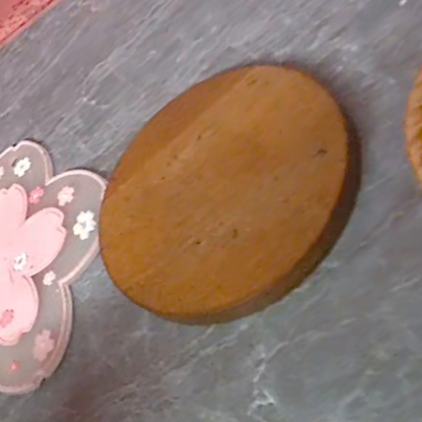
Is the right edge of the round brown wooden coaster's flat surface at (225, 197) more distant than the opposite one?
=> no
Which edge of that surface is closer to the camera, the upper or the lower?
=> lower
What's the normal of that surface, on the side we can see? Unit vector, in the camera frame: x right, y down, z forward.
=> x=-0.51, y=-0.42, z=-0.75
